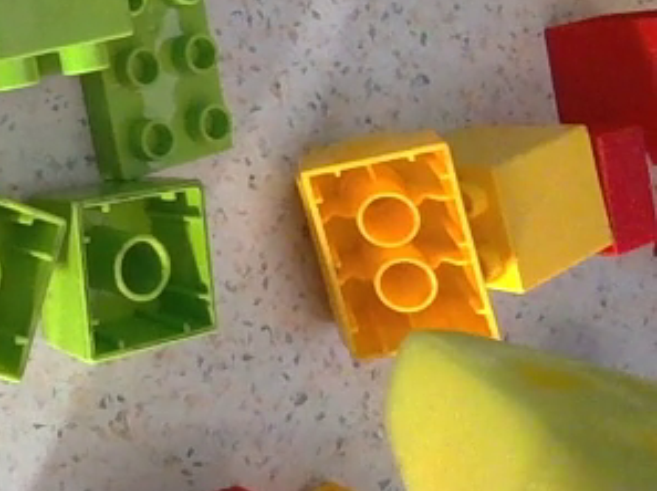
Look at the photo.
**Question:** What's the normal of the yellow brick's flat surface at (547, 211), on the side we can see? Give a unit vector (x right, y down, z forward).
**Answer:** (0.71, 0.08, -0.70)

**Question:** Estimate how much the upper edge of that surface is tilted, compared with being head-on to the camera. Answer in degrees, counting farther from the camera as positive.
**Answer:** -3

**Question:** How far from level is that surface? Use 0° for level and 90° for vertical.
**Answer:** 2°

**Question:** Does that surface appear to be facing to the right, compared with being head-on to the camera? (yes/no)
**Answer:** yes

